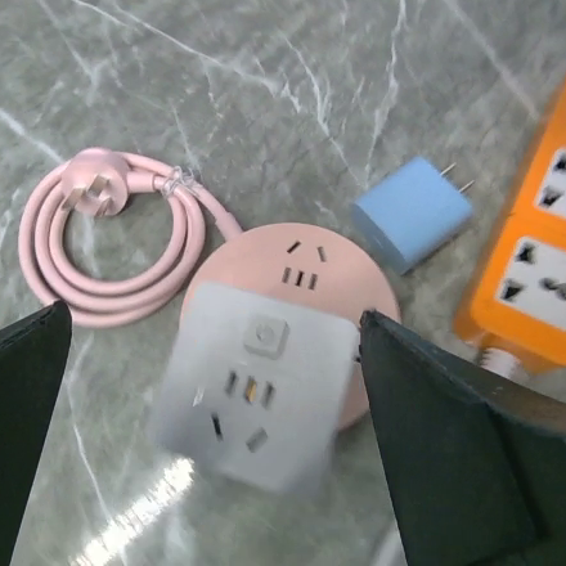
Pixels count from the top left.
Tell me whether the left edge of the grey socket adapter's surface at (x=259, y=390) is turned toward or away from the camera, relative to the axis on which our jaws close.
away from the camera
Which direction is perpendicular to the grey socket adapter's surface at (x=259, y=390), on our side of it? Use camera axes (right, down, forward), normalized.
(-0.05, -0.26, -0.96)
